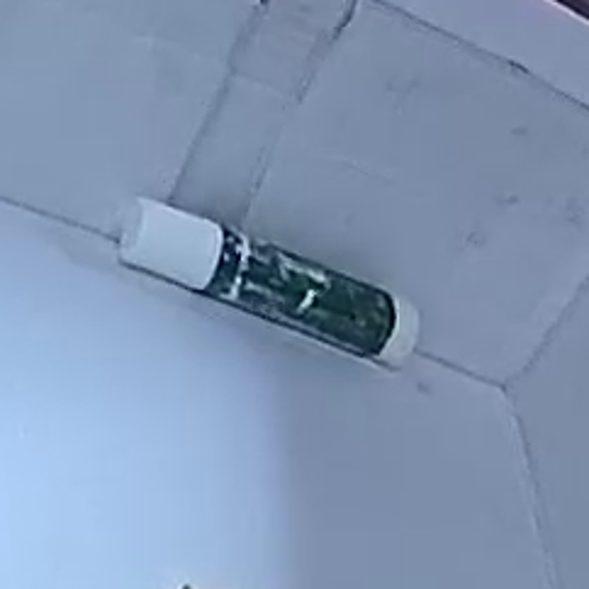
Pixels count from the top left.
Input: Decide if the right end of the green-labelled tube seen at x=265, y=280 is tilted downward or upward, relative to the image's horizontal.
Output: down
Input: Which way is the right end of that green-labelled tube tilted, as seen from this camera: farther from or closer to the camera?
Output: farther
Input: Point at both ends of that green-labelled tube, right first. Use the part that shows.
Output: x=413, y=342 and x=115, y=224
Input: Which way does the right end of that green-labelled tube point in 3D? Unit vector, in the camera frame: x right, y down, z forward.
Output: x=0.88, y=0.31, z=0.35
